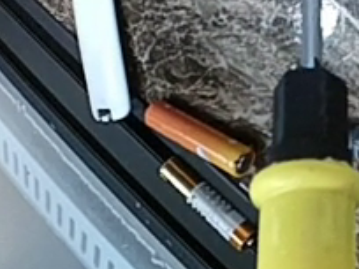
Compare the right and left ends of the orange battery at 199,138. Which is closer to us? Right.
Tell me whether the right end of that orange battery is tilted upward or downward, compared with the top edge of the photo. Down.
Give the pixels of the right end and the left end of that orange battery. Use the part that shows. 251,168 and 147,108
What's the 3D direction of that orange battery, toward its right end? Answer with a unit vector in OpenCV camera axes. (0.68, 0.40, -0.62)
